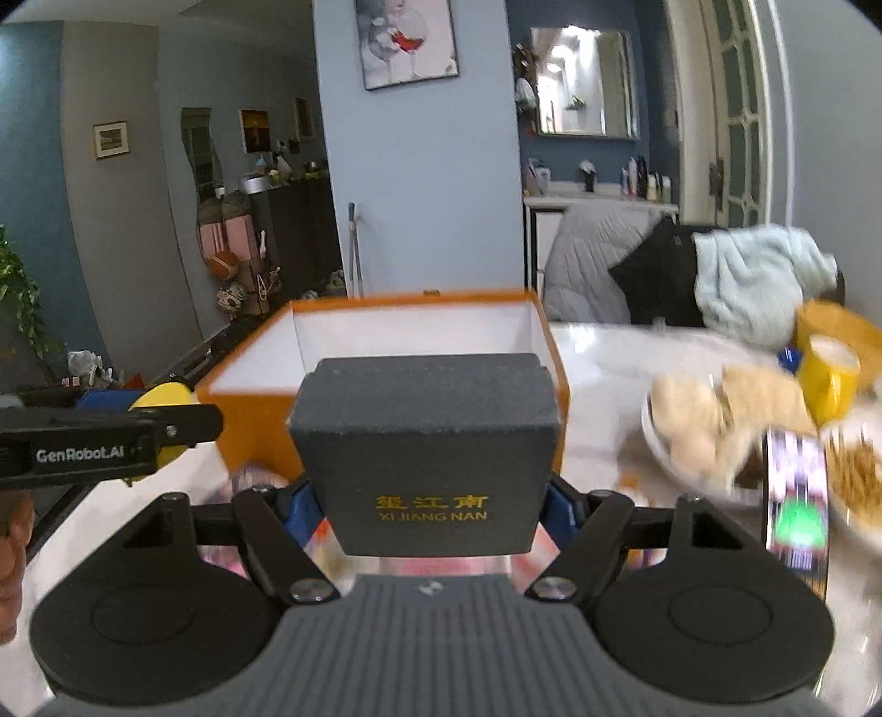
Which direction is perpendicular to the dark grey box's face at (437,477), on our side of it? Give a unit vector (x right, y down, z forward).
x=-0.02, y=0.57, z=-0.82
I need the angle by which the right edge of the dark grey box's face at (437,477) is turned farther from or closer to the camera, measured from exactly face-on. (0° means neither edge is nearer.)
3° closer to the camera
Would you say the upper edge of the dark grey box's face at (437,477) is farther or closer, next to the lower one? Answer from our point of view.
closer
